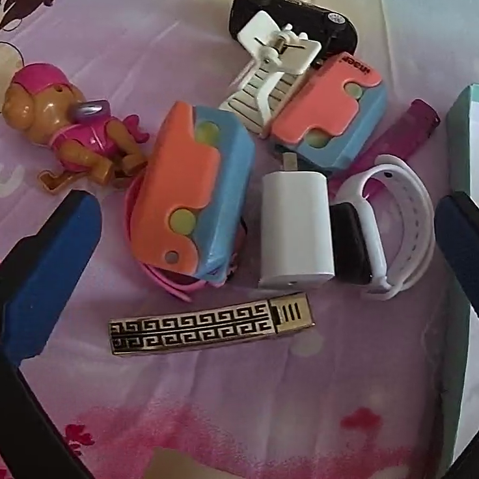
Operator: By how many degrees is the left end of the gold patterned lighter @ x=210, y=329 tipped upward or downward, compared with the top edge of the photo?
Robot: 8 degrees downward
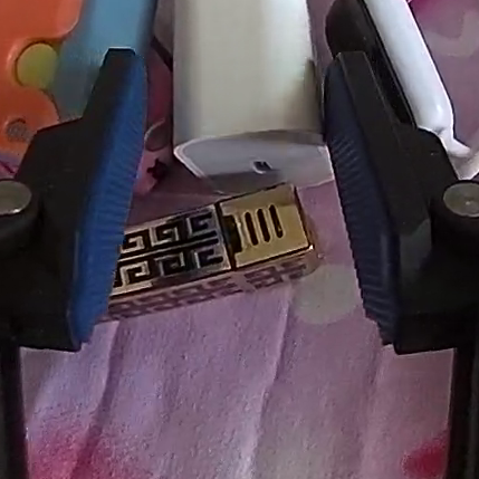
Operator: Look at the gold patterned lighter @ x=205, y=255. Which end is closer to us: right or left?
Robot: the right end
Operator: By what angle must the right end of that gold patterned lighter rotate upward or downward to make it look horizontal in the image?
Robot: turn it 17 degrees downward
